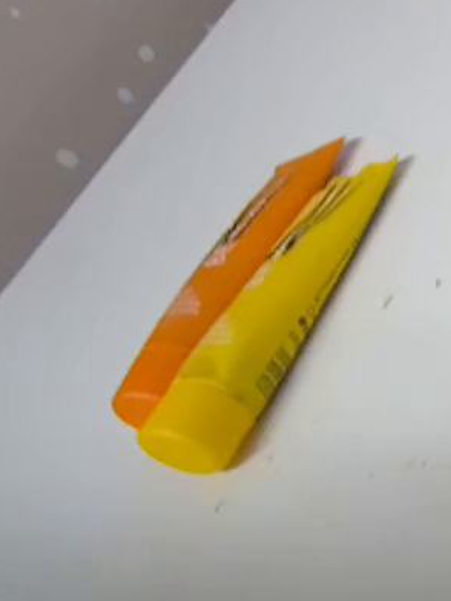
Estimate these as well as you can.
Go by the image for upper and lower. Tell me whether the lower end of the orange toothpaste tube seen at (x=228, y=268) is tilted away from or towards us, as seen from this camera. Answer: towards us
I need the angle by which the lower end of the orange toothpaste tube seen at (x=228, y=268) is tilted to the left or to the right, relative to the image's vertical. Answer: 38° to the left
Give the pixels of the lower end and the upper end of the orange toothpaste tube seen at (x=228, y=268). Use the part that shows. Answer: (x=113, y=417) and (x=333, y=132)
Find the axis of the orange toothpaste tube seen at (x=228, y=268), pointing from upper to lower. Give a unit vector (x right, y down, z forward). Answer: (-0.45, 0.72, -0.53)
